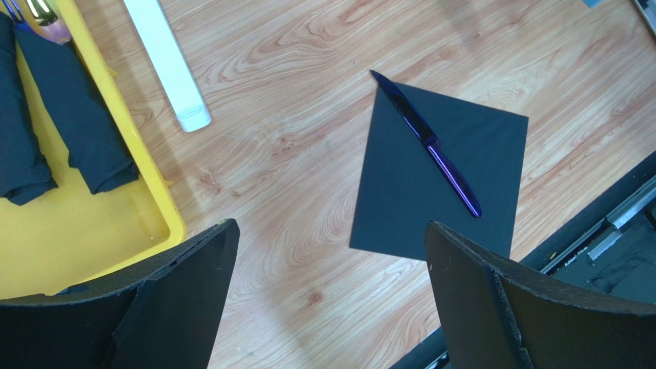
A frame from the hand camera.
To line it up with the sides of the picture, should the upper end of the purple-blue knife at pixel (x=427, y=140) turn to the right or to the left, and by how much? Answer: Turn it 36 deg right.
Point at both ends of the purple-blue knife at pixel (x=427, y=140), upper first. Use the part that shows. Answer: (x=374, y=66) and (x=481, y=216)
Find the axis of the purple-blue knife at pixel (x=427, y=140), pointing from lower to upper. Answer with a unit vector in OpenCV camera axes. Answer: [-0.59, -0.80, -0.03]
